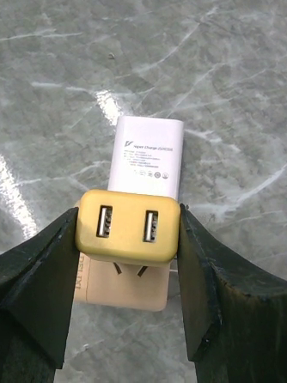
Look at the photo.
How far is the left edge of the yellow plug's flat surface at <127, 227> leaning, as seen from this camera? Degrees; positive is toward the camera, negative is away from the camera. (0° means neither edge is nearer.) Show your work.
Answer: Normal (right, down, forward): [-0.02, -0.26, -0.97]
Result: -4
